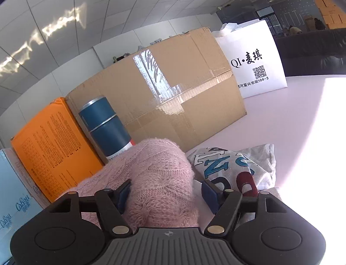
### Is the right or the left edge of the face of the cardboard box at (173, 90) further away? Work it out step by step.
Normal (right, down, forward): (0.27, 0.18, -0.95)
Result: the right edge

